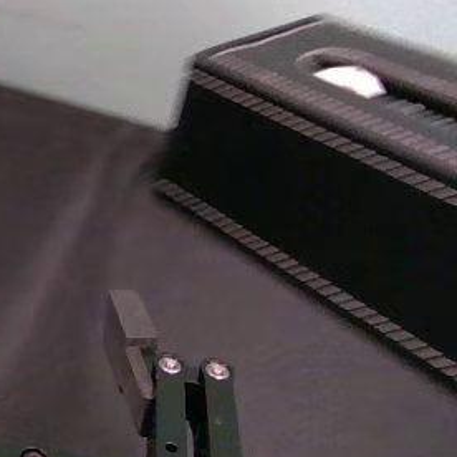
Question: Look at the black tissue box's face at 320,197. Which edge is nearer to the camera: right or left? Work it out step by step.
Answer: Normal (right, down, forward): [-0.55, 0.38, -0.75]
Result: Right.

